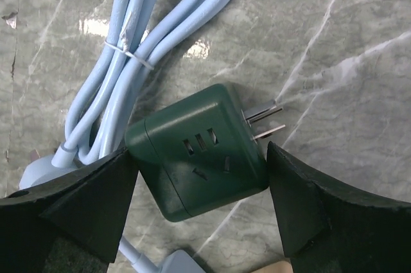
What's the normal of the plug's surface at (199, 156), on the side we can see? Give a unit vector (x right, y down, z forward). (-0.16, 0.25, -0.95)
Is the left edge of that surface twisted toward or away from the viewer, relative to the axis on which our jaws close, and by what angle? Away by 8 degrees
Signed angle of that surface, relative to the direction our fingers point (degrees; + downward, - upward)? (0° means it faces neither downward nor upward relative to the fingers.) -40
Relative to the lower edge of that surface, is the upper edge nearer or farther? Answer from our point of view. Nearer
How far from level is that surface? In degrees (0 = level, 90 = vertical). 0 degrees
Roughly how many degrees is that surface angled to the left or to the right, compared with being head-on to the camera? Left by 11 degrees
